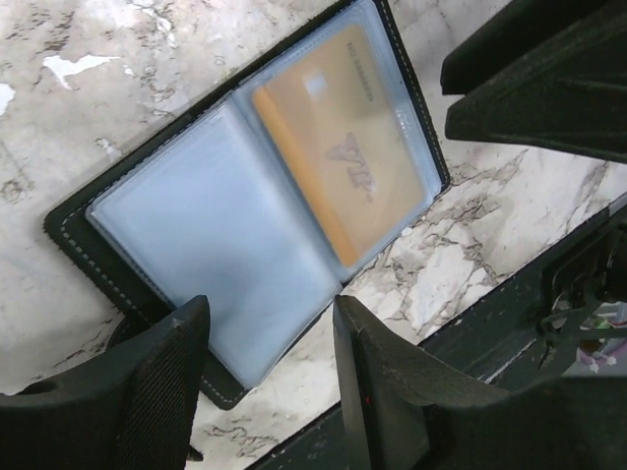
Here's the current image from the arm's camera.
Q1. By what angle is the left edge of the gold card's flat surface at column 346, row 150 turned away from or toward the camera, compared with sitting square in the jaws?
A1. 33° toward the camera

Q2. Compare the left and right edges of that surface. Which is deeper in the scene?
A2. the right edge

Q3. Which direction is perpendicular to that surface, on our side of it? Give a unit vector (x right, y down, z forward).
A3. x=0.60, y=0.17, z=-0.78

